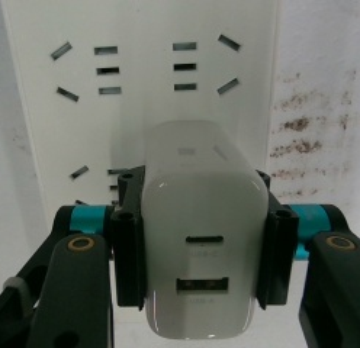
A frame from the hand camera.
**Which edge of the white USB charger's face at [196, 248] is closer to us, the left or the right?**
The left edge

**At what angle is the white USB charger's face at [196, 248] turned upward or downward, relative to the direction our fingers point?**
Downward by 3 degrees

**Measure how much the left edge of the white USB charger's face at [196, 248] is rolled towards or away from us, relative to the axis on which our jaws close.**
Towards us by 1 degree

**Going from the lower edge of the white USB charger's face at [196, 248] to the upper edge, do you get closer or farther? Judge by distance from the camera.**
Closer

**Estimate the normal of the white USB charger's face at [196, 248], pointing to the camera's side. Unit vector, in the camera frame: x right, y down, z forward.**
[0.08, 0.36, -0.93]

